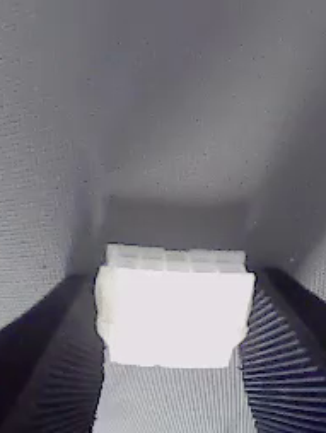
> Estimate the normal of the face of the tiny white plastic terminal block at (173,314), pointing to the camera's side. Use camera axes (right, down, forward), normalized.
[-0.02, 0.38, -0.92]
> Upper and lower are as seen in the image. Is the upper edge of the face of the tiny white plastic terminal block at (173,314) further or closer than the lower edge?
Closer
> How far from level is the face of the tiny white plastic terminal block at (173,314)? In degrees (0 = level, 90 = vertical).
2 degrees
